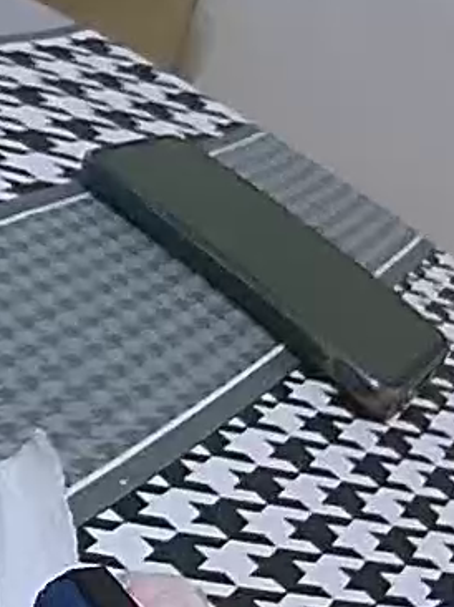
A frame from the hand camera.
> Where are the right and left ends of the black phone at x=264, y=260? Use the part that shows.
x=421, y=390 and x=98, y=139
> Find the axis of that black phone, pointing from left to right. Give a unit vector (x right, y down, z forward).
(0.76, 0.58, -0.29)
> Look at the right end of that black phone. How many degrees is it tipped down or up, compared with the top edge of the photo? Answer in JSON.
{"direction": "down", "degrees": 38}
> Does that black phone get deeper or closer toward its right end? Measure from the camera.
closer
